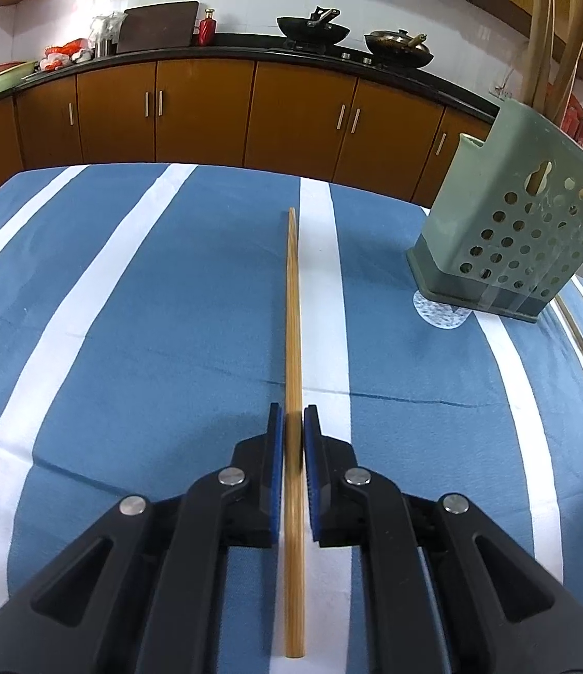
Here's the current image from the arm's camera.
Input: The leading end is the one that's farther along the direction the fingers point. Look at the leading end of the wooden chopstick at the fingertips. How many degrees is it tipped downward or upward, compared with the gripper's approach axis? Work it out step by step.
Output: Ends: upper (292, 207); lower (294, 659)
Axis, lower to upper (right, down, forward): (0.00, -0.79, 0.62)
Fingers: (-0.01, -0.26, 0.97)
Result: upward by 37 degrees
